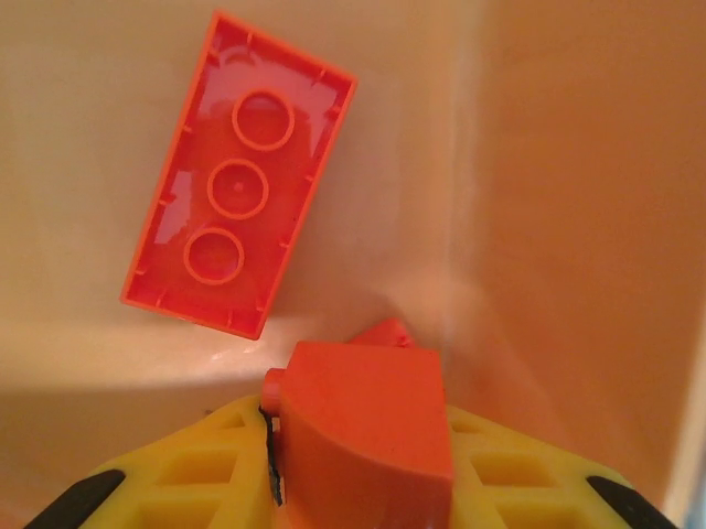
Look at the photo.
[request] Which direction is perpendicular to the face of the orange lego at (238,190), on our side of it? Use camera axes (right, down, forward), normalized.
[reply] x=0.19, y=0.23, z=-0.95
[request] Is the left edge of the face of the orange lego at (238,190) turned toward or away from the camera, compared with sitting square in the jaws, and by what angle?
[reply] 12° toward
